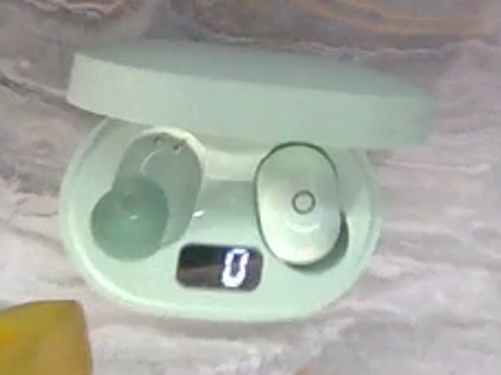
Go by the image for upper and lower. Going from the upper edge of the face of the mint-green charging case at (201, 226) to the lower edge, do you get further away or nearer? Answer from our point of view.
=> further away
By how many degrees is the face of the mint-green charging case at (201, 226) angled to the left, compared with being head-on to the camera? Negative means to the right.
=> -4
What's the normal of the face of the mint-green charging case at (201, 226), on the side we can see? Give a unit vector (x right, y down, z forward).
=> x=0.12, y=0.20, z=-0.97
